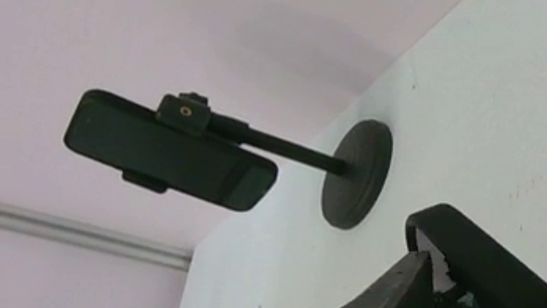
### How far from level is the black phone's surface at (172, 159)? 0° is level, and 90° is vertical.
88 degrees

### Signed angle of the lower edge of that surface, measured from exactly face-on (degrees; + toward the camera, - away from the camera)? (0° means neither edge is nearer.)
-50

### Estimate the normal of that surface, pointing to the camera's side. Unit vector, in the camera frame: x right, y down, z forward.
(-0.14, 0.74, -0.66)

